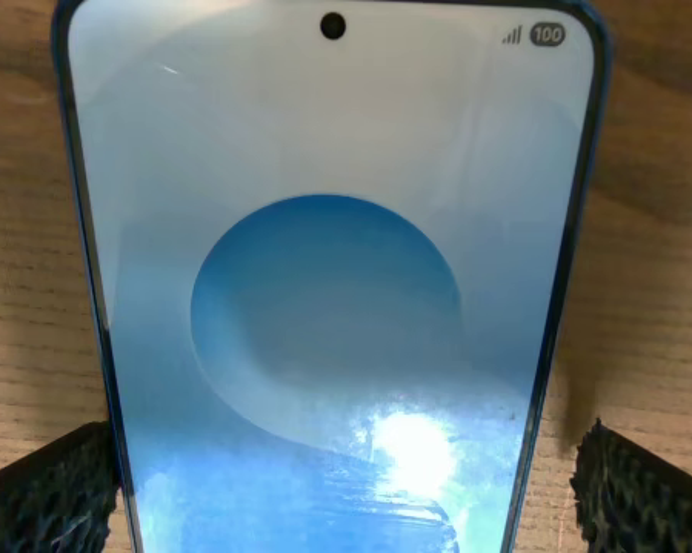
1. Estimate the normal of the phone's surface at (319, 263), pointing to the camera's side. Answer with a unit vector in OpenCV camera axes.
[0.01, 0.34, -0.94]
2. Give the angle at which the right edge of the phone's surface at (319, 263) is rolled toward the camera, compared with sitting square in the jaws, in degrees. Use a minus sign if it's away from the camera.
-2
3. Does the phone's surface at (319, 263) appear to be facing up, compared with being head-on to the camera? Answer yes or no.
No
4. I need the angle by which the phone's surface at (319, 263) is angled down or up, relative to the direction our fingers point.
Up by 6 deg
